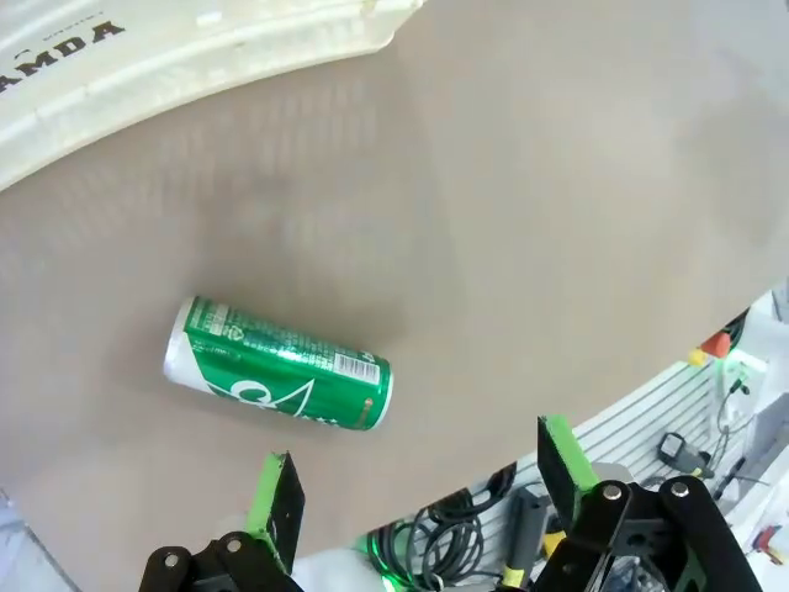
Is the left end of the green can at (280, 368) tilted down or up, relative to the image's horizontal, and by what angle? Up by 19°.
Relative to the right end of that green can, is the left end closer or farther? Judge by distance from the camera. Closer.
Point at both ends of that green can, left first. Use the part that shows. (173, 330) and (389, 403)
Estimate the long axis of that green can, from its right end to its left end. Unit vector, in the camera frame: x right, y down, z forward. x=-0.87, y=-0.35, z=-0.35
